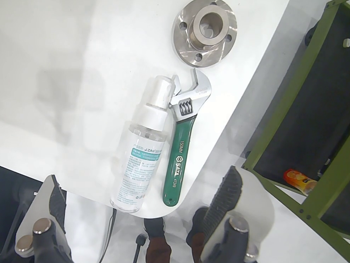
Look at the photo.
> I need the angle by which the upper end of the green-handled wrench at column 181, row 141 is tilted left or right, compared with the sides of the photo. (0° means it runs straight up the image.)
Right by 11 deg.
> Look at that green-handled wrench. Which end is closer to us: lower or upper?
Upper.
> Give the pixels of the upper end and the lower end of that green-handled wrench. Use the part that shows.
column 195, row 68 and column 168, row 205
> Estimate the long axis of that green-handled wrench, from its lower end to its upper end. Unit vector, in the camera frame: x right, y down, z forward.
[0.17, -0.97, -0.16]
